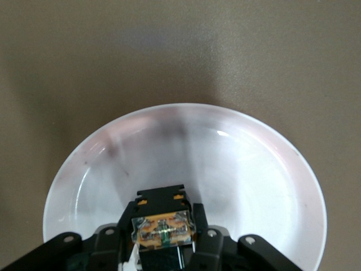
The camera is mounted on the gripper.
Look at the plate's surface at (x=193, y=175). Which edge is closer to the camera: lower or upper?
Upper.
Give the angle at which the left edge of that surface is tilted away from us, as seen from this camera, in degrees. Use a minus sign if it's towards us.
-3
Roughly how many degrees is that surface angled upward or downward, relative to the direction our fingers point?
Down by 9°.
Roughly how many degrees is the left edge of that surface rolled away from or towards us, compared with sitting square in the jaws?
Away by 1°.
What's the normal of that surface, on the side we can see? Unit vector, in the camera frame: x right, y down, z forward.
[0.00, 0.26, -0.97]
